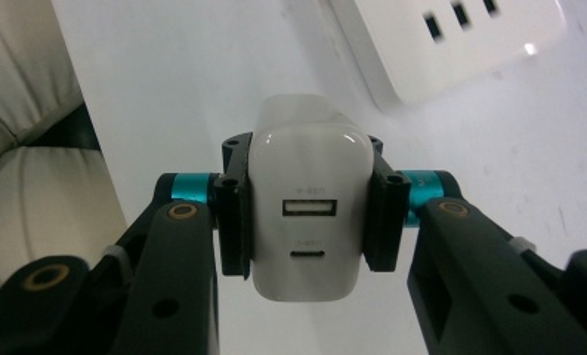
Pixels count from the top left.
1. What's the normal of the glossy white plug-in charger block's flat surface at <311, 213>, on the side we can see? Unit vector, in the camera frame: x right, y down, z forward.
(0.07, 0.34, -0.94)
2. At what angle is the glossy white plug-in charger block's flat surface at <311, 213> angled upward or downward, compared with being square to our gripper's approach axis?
downward by 2°
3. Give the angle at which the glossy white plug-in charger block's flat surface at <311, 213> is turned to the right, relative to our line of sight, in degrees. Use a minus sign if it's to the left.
7
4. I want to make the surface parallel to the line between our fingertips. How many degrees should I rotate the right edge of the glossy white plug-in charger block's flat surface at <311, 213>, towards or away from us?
0°
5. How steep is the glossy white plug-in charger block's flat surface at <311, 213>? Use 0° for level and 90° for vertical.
17°
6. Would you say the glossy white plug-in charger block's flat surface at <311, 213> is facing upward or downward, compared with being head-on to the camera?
downward
